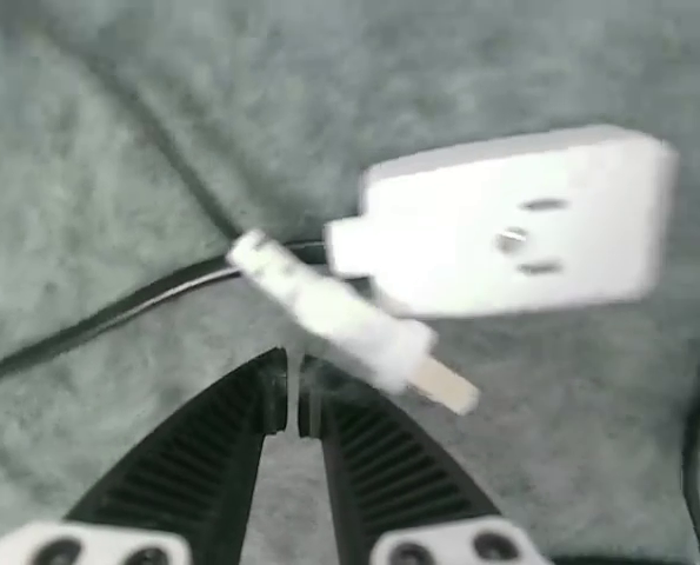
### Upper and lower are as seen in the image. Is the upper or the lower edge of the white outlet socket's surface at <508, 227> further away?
lower

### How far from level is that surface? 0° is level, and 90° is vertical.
3°

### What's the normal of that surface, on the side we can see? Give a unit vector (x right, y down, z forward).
x=0.05, y=0.33, z=-0.94

